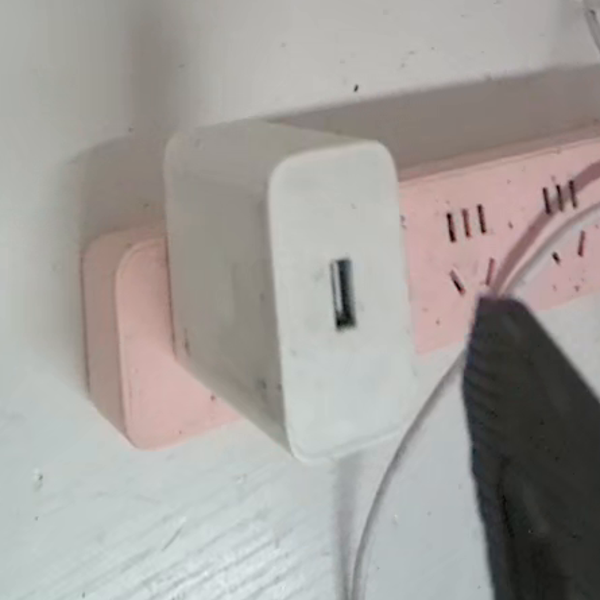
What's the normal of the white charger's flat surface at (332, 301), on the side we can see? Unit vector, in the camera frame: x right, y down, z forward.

[0.53, 0.17, -0.83]

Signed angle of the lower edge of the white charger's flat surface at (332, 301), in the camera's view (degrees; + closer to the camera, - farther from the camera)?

-12

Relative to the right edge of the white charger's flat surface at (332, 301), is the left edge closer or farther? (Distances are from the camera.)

closer

